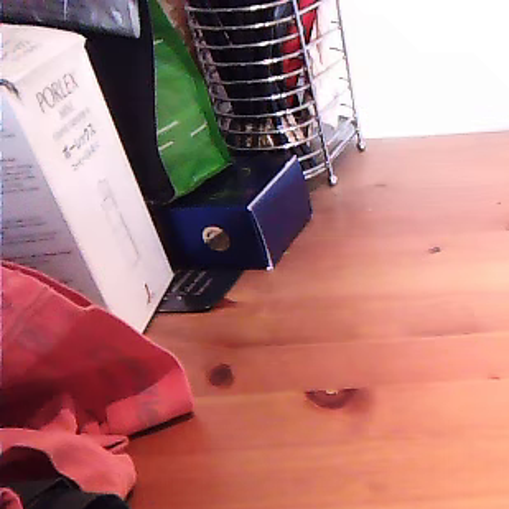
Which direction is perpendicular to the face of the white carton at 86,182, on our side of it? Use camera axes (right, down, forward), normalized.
x=0.95, y=-0.10, z=-0.29
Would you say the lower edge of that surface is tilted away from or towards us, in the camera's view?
towards us
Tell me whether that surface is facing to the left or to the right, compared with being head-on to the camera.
to the right
